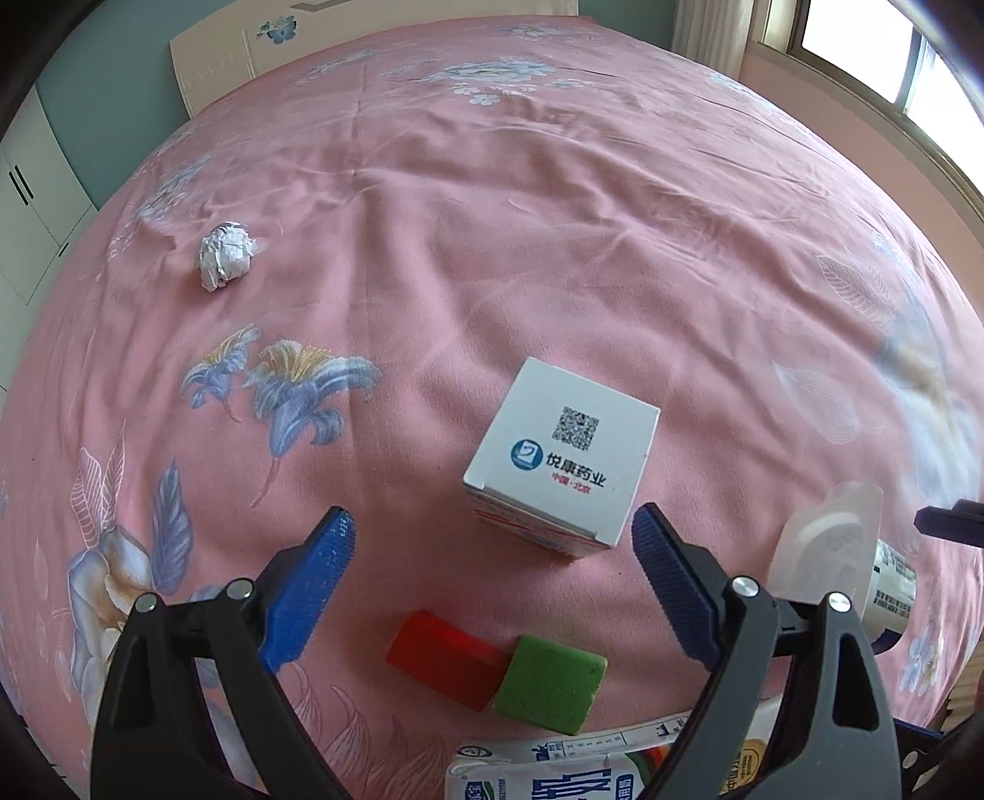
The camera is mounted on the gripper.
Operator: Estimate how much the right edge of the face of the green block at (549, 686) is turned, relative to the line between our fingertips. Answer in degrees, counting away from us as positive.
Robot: -8
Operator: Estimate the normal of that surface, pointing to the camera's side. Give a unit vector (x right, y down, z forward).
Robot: [-0.13, -0.55, -0.83]
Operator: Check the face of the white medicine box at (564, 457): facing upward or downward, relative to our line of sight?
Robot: up
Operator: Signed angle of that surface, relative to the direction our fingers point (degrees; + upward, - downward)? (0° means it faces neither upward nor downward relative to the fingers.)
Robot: 40
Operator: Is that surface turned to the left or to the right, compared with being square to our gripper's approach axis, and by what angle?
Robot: left by 4°
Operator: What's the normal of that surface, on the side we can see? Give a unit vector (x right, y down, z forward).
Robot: [-0.05, -0.44, -0.90]
